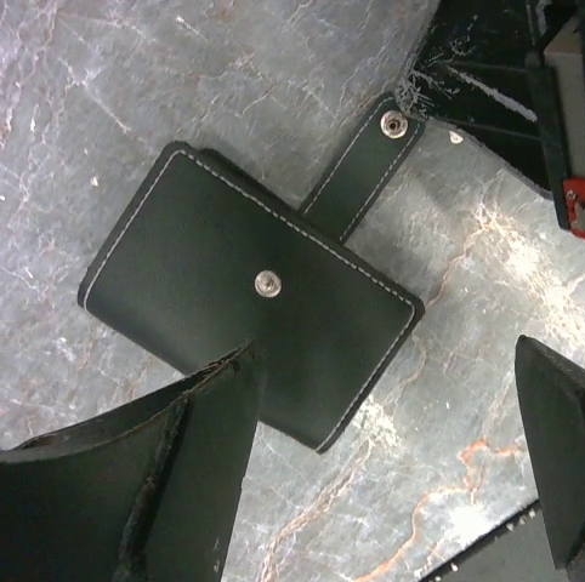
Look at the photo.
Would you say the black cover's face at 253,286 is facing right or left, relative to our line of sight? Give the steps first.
Normal (right, down, forward): (-0.14, 0.22, -0.97)
Result: Left

